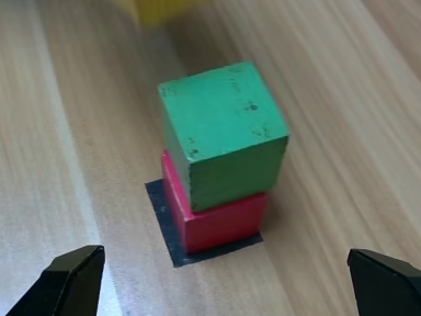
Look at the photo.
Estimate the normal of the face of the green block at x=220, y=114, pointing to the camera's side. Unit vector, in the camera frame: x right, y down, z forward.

x=-0.01, y=-0.60, z=-0.80

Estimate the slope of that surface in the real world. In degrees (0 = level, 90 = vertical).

2°.

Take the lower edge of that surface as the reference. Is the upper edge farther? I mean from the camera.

Yes.

